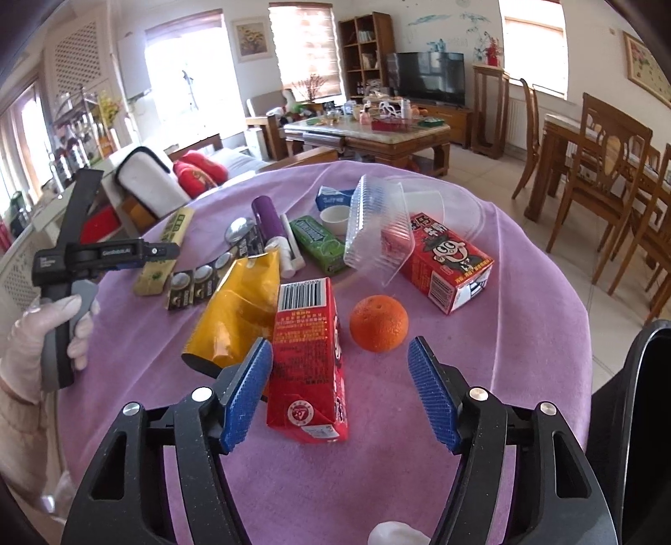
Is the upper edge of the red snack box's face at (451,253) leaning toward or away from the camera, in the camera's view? Away.
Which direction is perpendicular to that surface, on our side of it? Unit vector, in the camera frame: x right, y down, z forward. (-0.15, -0.73, -0.66)
